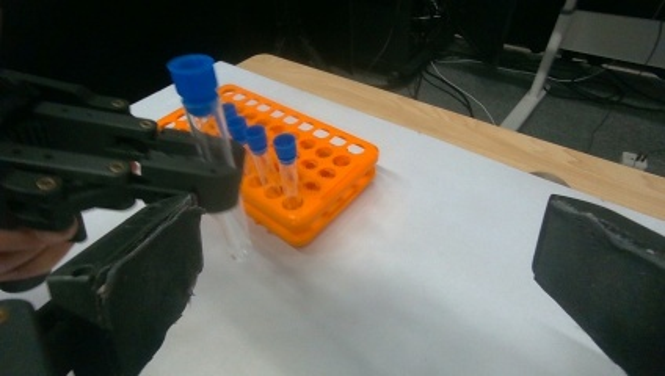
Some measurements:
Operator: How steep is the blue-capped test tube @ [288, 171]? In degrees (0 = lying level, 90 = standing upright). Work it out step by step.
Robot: Ends: upper [283, 133]; lower [294, 209]
Axis, lower to upper (right, down, forward): [0.01, -0.62, -0.78]
Up: [-0.06, -0.70, -0.71]
Result: 82°
